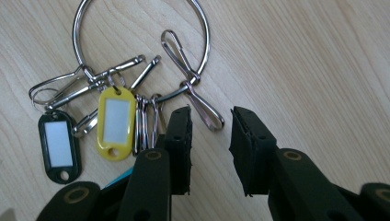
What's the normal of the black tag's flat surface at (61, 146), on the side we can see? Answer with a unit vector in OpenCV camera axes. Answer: (0.10, 0.04, -0.99)
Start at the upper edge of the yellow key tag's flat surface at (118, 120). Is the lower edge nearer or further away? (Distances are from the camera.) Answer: Further away.
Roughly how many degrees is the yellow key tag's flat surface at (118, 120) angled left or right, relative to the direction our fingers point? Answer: Right by 5 deg.
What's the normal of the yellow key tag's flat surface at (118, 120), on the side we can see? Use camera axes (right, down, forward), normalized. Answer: (0.09, 0.24, -0.97)
